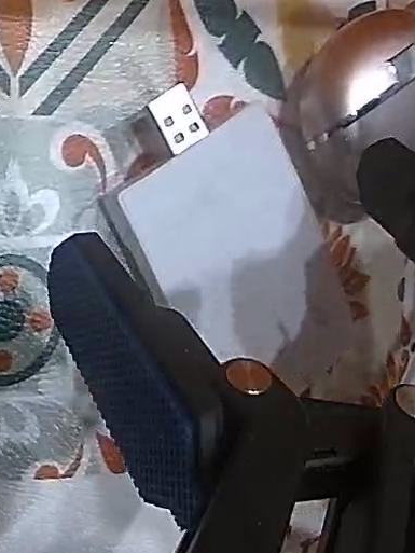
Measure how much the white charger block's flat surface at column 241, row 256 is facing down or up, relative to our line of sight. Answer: Down by 3°
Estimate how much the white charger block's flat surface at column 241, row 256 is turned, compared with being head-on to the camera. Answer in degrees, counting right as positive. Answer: 31
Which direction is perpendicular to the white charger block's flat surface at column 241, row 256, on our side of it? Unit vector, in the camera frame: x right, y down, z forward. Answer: x=0.48, y=0.08, z=-0.88
